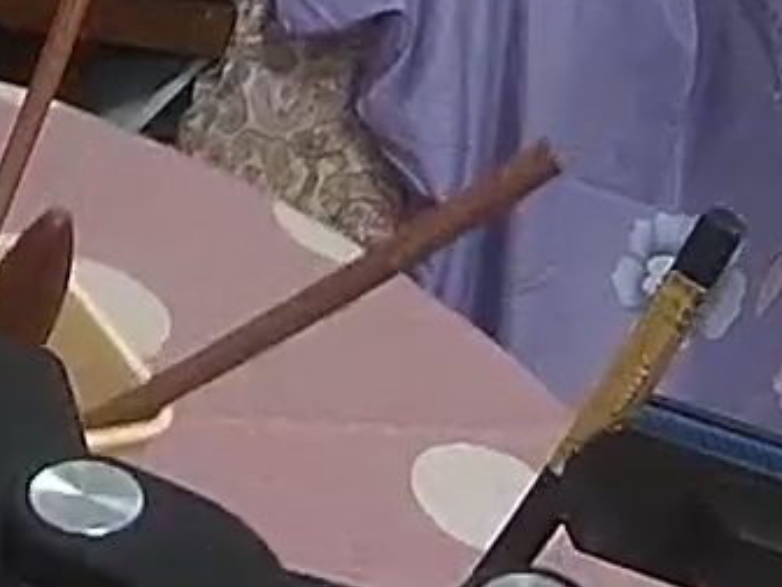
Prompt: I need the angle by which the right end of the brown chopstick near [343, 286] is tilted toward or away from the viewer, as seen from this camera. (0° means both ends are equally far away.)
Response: 19 degrees toward

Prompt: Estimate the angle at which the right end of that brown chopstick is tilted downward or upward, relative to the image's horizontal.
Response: 31 degrees up

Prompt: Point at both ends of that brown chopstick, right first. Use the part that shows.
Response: [555, 153] and [124, 408]

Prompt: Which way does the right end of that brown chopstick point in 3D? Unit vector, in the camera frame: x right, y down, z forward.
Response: x=0.83, y=-0.47, z=-0.29

